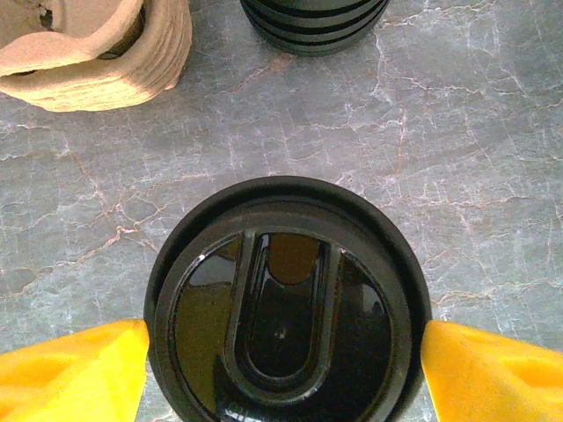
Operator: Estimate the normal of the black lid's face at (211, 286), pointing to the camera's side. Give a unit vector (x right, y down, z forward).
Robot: [-0.12, 0.07, -0.99]
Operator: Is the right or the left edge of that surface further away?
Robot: left
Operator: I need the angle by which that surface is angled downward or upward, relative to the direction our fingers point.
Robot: up by 22 degrees
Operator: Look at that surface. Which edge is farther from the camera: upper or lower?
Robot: lower
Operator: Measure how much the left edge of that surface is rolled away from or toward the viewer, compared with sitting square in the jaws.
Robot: away by 6 degrees
